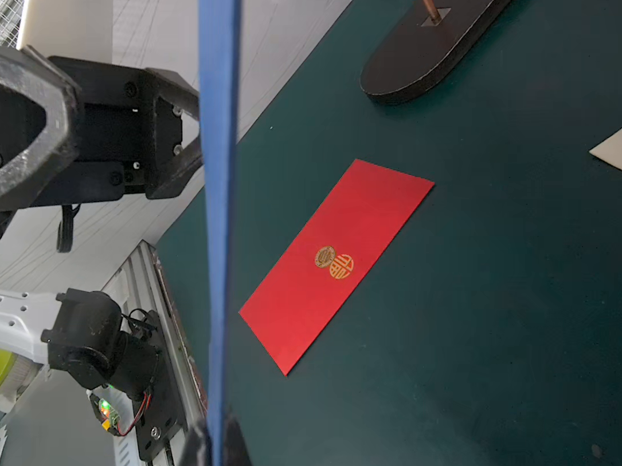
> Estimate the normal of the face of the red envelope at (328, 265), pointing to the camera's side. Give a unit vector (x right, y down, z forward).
[-0.55, -0.52, -0.65]
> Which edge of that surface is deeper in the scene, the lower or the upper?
Upper
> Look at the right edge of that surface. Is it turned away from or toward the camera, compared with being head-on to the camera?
Toward
